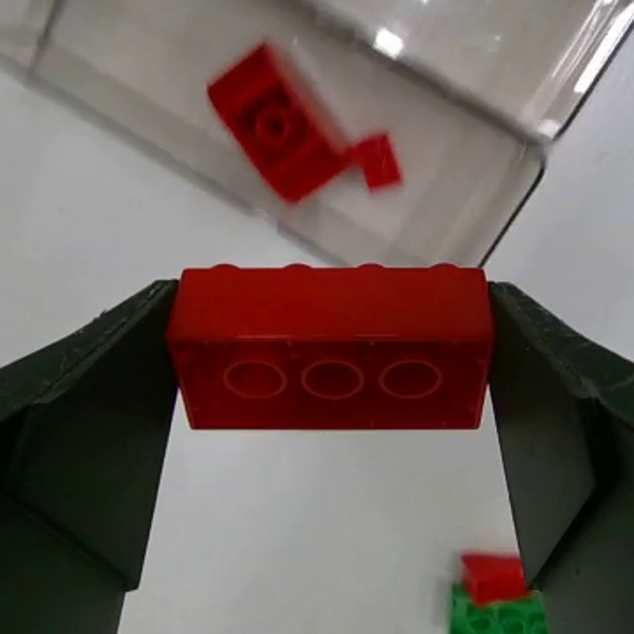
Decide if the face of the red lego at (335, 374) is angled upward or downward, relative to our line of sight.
Down
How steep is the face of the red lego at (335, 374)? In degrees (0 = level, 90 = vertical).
28°
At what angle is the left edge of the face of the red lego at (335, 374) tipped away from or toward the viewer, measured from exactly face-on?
Away by 3°
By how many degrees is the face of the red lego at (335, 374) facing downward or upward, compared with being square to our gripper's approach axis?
Up by 11°
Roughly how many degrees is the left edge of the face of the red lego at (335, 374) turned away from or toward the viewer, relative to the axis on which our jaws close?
0°
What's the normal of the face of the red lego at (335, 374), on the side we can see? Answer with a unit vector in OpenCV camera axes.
(-0.05, 0.74, -0.68)
